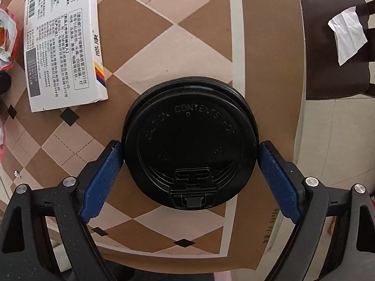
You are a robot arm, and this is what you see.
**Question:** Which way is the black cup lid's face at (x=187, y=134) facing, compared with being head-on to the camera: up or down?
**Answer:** Down

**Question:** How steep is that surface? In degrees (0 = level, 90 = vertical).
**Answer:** 3°

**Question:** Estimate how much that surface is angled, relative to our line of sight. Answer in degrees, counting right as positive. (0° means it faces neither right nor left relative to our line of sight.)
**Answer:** 1

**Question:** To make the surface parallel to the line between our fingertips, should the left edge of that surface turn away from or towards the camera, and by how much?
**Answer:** Turn it away from the camera by 1°

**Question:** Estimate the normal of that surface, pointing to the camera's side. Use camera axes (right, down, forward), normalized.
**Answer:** (0.01, 0.38, -0.93)

